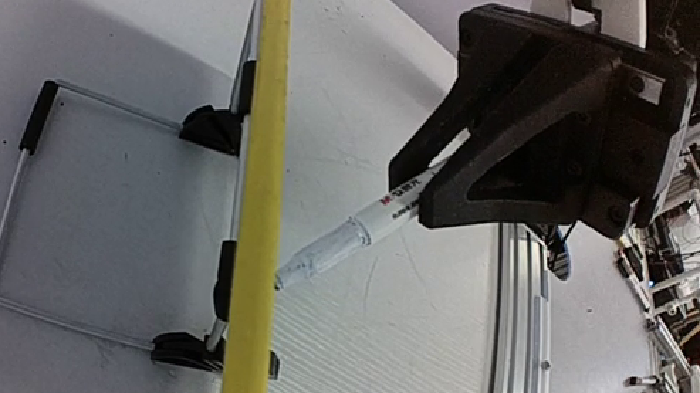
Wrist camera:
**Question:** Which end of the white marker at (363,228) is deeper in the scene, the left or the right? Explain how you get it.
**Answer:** Ends: left (275,286); right (449,167)
Axis, right to left (right, down, forward): (-0.78, 0.51, -0.37)
Result: the right end

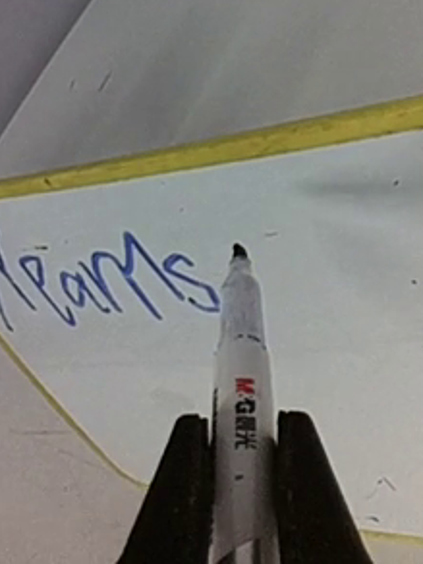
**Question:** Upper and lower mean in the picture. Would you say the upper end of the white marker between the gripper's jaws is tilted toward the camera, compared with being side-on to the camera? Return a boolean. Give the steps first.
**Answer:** Ends: upper (240,244); lower (247,563)
Axis, lower to upper (right, down, forward): (0.03, -0.47, 0.88)
Result: false

